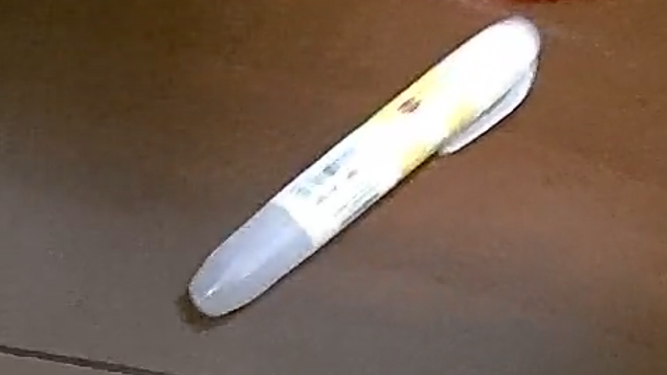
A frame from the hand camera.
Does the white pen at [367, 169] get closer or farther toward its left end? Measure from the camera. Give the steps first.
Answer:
Ends: left [192, 309]; right [540, 32]
Axis, right to left (right, down, forward): (-0.69, 0.56, -0.46)
Result: Closer.
